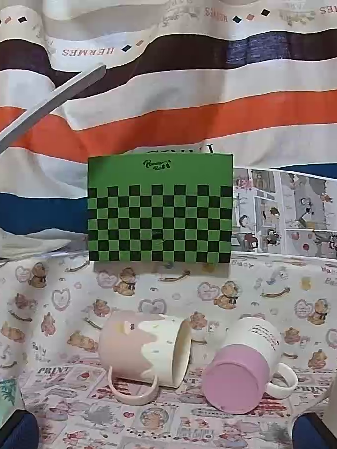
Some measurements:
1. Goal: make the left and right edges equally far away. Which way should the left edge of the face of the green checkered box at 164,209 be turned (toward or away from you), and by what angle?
Turn it toward me by 6°.
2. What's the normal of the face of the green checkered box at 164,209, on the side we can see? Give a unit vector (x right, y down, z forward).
(-0.08, 0.04, -1.00)
